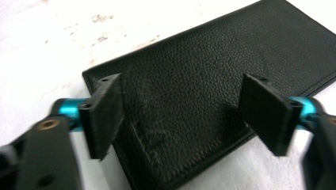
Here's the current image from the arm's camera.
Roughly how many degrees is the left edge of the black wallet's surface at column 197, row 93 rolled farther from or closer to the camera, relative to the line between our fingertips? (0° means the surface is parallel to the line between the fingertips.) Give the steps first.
Normal (right, down, forward): (0.00, -0.45, -0.89)
Line between the fingertips: (1.00, 0.01, 0.01)
Result: 0 deg
